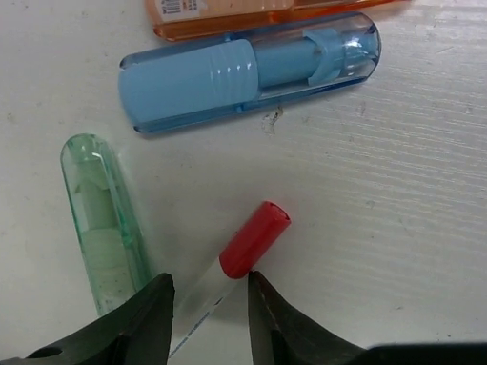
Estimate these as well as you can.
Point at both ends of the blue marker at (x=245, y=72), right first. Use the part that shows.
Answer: (x=379, y=39) and (x=122, y=104)
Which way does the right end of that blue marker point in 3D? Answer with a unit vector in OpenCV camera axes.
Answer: [0.97, -0.18, -0.16]
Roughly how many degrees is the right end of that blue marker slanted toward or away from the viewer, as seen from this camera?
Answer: Toward by 7°
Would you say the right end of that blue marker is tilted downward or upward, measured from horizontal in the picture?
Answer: Up
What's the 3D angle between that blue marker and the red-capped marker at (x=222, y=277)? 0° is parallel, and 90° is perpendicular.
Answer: 43°
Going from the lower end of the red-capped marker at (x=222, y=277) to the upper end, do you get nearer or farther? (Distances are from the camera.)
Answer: Nearer
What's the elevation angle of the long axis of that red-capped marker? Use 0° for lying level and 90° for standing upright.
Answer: 7°
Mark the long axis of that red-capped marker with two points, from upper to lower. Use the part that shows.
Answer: (x=280, y=208) and (x=160, y=349)
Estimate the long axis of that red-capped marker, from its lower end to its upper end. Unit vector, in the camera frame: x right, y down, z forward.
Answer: [0.55, -0.74, -0.38]
